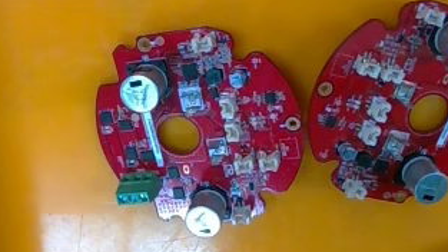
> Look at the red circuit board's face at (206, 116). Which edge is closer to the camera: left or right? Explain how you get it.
Normal (right, down, forward): x=-0.18, y=0.44, z=-0.88
Result: right
